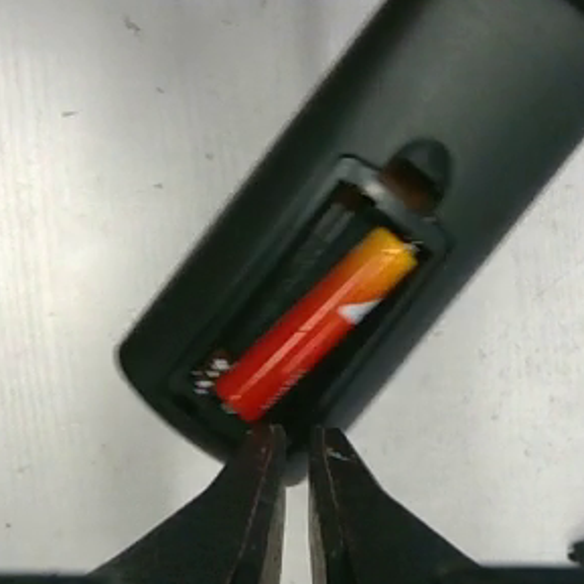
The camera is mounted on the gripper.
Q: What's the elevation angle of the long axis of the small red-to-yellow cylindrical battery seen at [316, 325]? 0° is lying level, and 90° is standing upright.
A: 14°
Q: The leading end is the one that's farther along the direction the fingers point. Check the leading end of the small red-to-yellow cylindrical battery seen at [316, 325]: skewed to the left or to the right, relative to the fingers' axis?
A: Right
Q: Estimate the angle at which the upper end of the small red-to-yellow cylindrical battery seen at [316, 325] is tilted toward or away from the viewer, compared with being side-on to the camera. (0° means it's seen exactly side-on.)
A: 5° toward
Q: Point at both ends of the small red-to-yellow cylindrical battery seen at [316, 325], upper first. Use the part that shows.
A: [401, 239] and [232, 410]
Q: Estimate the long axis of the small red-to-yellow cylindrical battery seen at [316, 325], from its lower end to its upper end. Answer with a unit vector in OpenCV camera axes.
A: x=0.70, y=-0.71, z=-0.08
